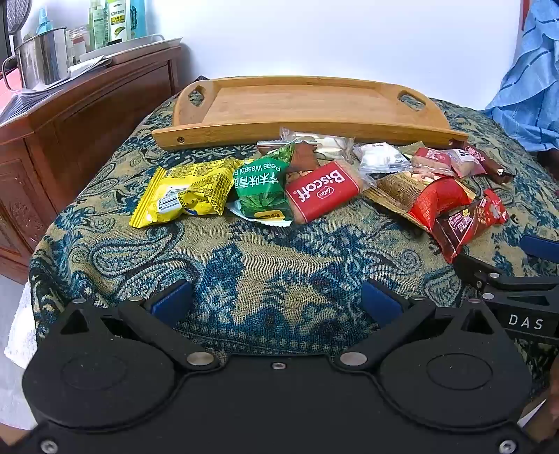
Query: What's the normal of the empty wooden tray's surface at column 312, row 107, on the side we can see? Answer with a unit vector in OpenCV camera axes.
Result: (0.00, -0.73, -0.68)
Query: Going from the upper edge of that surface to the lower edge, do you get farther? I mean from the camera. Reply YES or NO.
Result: NO
